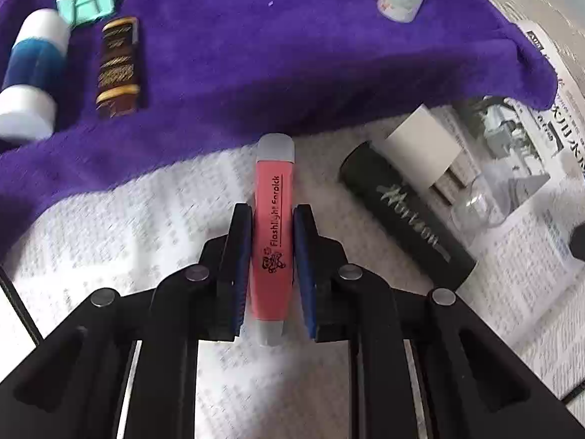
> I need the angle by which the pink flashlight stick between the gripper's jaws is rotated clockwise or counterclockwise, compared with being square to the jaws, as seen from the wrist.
clockwise by 2 degrees
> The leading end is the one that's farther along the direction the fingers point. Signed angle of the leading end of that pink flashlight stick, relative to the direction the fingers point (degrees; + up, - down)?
49
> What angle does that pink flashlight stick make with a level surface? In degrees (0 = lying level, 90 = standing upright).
0 degrees
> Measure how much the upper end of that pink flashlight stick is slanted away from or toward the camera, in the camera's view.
away by 7 degrees
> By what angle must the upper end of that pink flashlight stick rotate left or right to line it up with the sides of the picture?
turn it left by 1 degree
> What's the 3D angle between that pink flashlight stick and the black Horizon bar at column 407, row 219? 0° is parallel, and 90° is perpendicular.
41 degrees
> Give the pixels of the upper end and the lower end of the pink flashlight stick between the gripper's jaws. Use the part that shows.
column 274, row 133 and column 269, row 336
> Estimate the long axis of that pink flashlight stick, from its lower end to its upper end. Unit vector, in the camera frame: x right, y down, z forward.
[0.00, -0.99, 0.17]
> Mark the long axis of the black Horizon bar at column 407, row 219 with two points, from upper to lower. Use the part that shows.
column 348, row 155 and column 463, row 283
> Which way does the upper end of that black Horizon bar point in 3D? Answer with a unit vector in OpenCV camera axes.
[-0.66, -0.75, 0.07]
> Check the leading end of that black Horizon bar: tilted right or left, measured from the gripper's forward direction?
left
